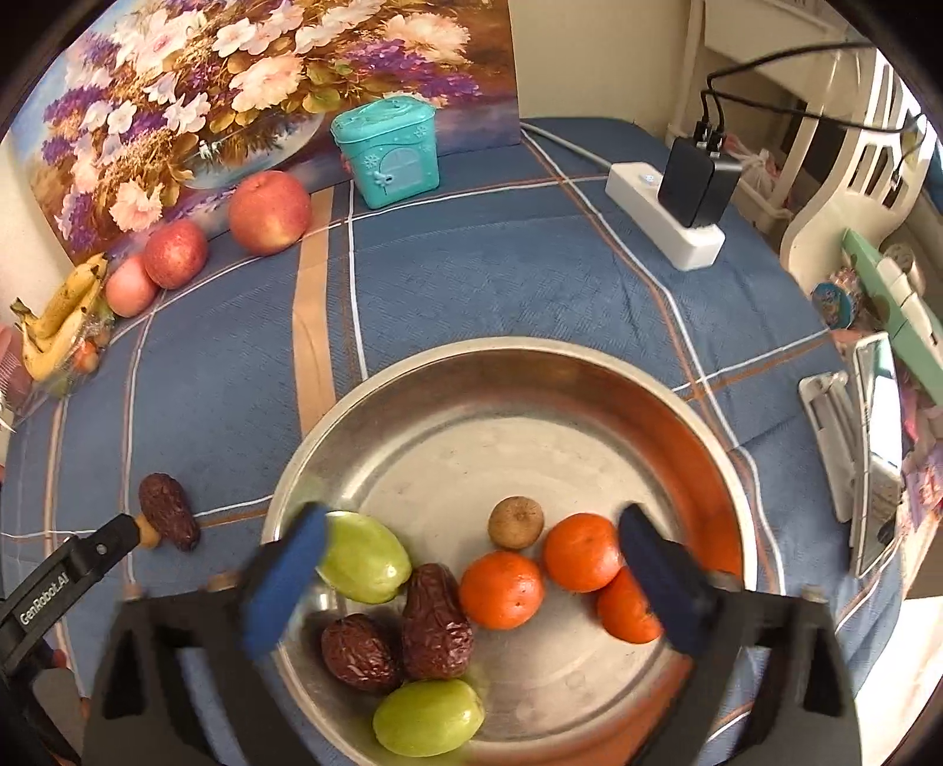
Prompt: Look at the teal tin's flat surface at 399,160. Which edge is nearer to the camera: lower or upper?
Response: The upper edge

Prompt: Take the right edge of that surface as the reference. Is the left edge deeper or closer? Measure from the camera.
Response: Closer

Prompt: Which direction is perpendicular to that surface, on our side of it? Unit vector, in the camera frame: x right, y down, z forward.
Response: (0.43, 0.79, -0.42)

